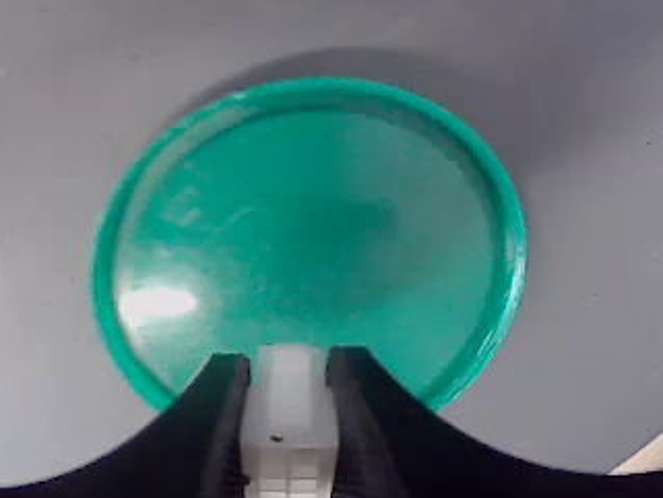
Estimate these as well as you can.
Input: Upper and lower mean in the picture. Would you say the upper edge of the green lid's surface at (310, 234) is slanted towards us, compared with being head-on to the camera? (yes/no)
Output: yes
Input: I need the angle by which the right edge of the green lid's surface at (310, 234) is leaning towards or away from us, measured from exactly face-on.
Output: 7 degrees away
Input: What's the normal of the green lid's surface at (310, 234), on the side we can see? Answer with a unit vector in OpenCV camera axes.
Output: x=0.15, y=0.31, z=-0.94
